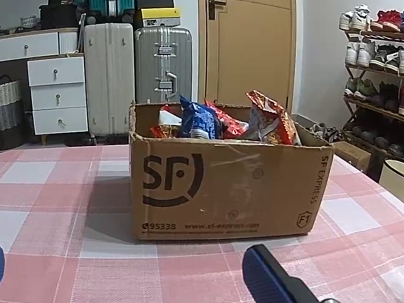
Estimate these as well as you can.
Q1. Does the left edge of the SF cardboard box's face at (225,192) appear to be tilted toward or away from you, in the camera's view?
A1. Toward.

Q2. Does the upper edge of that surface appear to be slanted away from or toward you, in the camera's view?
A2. Toward.

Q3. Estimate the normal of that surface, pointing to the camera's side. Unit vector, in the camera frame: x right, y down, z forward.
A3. (0.16, 0.37, -0.92)

